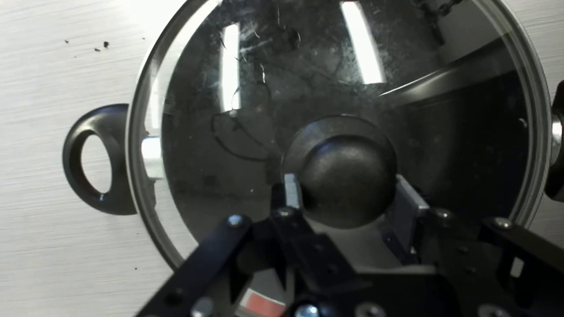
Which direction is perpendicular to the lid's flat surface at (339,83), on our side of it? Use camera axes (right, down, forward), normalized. x=-0.04, y=0.19, z=-0.98
